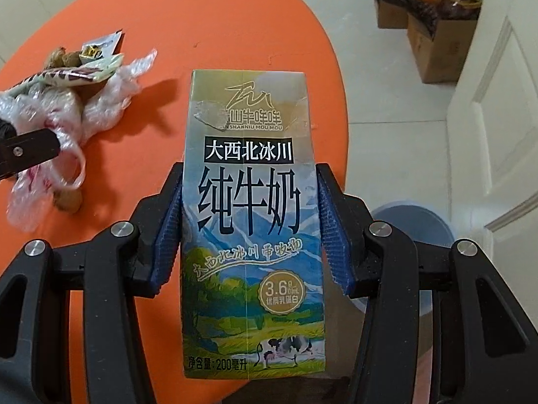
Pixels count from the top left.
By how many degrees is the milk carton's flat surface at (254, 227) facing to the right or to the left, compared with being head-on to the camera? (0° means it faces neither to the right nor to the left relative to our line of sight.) to the right by 4 degrees
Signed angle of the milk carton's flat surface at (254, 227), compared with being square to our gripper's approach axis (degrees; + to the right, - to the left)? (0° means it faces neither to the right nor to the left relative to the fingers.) 4
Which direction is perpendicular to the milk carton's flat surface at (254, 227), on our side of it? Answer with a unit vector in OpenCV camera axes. (0.11, -0.17, -0.98)
